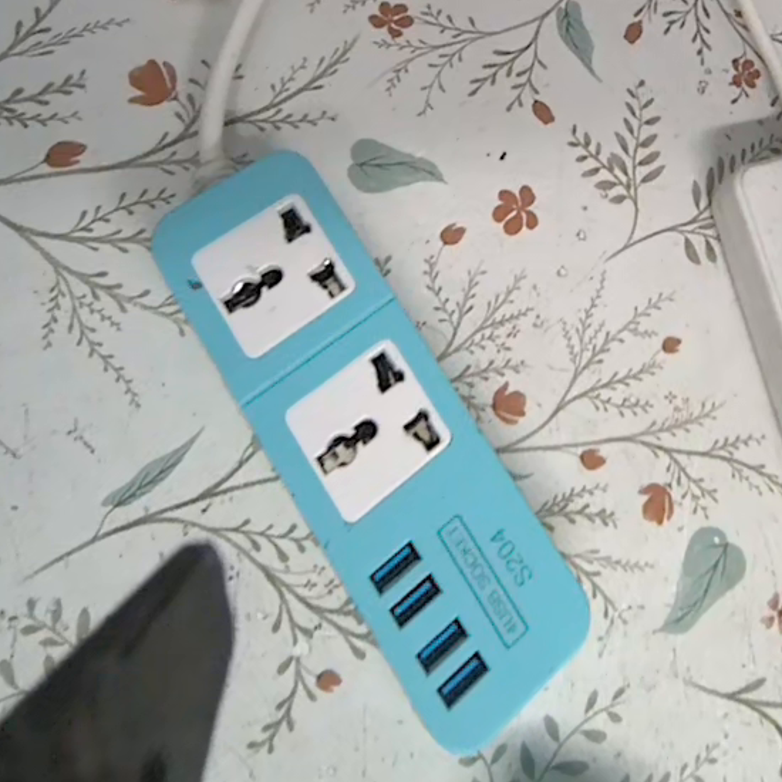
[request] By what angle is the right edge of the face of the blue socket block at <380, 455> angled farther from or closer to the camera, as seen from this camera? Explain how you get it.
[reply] Normal (right, down, forward): (0.04, -0.15, -0.99)
Result: 2 degrees farther from the camera
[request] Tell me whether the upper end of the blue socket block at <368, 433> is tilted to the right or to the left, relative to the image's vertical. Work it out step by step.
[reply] Ends: upper <218, 183>; lower <530, 705>
Result: to the left
